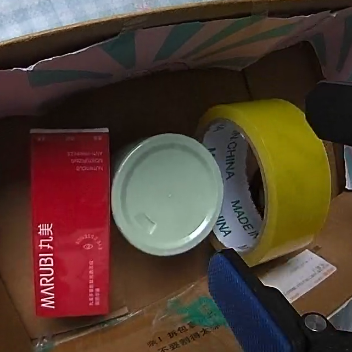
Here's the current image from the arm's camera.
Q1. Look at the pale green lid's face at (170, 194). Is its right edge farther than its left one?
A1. yes

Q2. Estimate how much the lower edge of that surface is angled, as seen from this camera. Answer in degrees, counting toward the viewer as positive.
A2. -7

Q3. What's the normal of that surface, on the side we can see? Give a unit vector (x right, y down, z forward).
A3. (0.37, 0.06, -0.93)

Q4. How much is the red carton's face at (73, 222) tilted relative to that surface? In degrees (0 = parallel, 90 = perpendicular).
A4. 1°

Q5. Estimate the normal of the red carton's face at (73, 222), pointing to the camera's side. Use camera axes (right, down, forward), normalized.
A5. (0.39, 0.05, -0.92)

